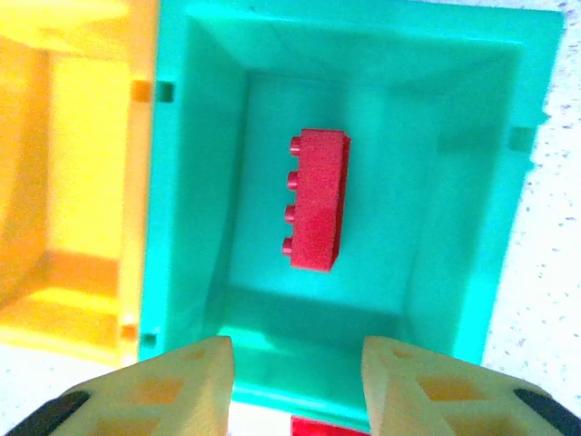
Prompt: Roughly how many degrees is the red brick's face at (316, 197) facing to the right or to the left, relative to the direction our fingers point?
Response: to the left by 8°

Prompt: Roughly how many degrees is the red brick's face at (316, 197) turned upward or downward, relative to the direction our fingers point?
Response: upward by 16°

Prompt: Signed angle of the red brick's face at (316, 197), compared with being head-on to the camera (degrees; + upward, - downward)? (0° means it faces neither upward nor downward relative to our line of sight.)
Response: -6

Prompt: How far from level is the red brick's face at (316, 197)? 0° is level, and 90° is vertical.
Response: 0°

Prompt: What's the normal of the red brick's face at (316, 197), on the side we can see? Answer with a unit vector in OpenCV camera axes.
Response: x=-0.15, y=0.16, z=-0.97

